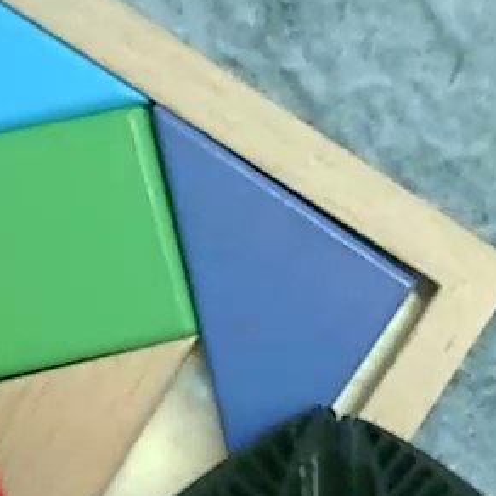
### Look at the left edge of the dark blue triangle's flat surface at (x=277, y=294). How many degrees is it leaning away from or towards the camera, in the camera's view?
4° away from the camera

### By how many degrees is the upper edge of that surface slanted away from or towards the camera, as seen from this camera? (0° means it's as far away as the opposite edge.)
4° towards the camera

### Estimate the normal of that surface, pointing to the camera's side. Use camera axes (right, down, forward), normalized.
[-0.10, 0.01, -0.99]

